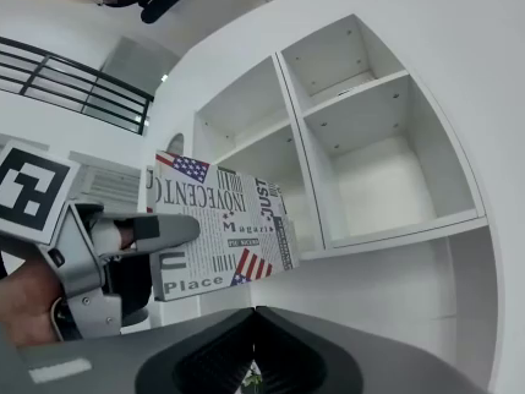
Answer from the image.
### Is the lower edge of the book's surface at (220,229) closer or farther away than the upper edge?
closer

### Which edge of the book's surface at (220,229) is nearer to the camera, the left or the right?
the left edge

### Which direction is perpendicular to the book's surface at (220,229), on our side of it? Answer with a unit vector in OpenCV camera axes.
(0.72, -0.39, -0.57)

